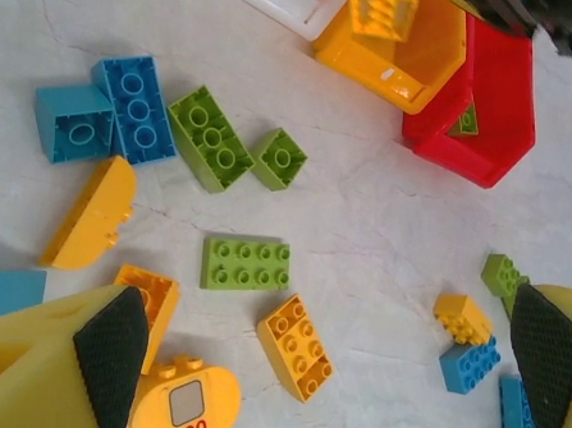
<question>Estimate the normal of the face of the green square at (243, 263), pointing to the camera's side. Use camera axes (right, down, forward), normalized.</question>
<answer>x=0.60, y=-0.07, z=-0.80</answer>
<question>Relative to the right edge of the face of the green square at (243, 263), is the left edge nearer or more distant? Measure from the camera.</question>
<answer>nearer</answer>
